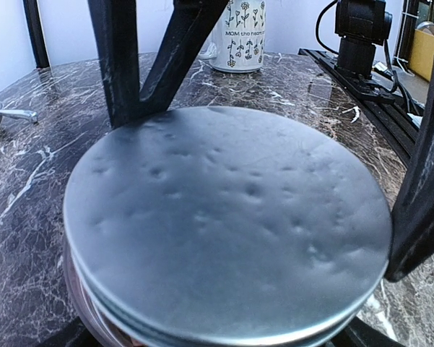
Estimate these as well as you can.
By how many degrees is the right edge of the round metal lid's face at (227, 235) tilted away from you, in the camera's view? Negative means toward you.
6
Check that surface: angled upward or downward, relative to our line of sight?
Upward.
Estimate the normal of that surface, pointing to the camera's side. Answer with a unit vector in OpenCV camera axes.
(0.05, -0.77, -0.64)
